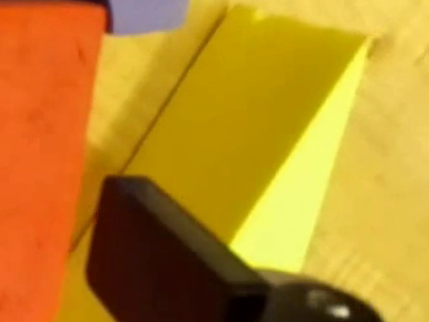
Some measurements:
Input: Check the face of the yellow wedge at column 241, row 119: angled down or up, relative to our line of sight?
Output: Up
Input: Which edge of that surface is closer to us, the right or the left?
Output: The right edge
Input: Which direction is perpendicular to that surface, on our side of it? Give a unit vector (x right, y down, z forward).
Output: [-0.54, -0.47, -0.69]
